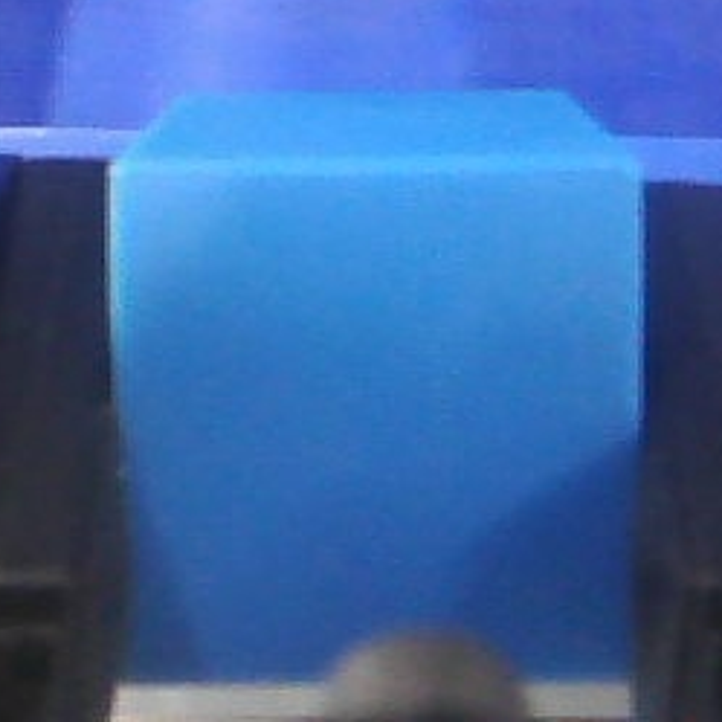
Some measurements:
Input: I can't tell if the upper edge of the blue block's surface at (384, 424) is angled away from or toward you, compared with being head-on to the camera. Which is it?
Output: Toward.
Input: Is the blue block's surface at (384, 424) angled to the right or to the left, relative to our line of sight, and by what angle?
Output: Right by 2°.
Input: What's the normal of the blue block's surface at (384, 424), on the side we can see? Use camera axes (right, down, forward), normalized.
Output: (0.01, 0.52, -0.86)
